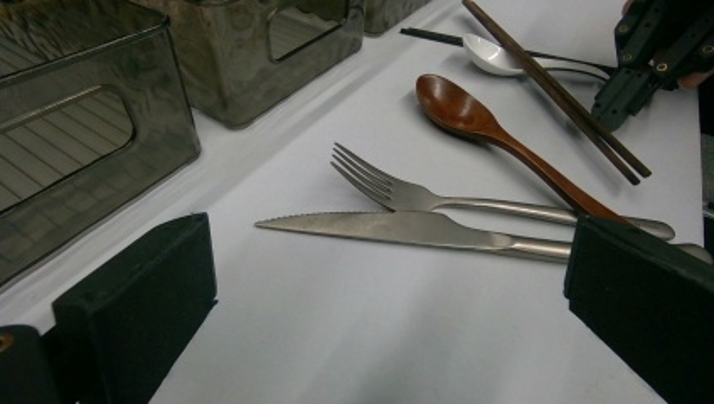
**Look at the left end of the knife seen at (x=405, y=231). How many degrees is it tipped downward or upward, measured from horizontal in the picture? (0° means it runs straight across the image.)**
6° upward

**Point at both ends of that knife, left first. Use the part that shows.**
(x=257, y=215) and (x=570, y=248)

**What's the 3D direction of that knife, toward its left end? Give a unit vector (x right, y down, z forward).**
[-0.99, -0.10, 0.04]

